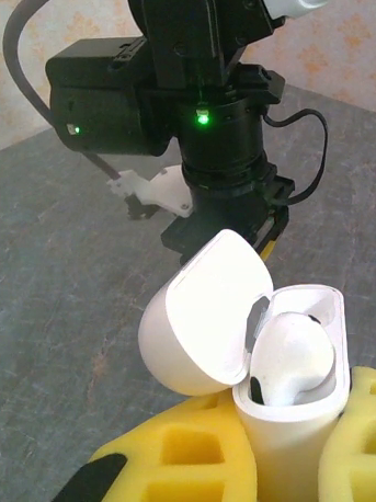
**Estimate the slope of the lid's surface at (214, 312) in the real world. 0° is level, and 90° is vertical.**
50°

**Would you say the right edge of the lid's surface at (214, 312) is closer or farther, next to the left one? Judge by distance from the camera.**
farther

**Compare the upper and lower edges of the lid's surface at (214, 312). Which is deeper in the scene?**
the upper edge

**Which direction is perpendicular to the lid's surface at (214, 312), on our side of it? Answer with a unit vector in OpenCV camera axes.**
x=0.71, y=-0.57, z=-0.42

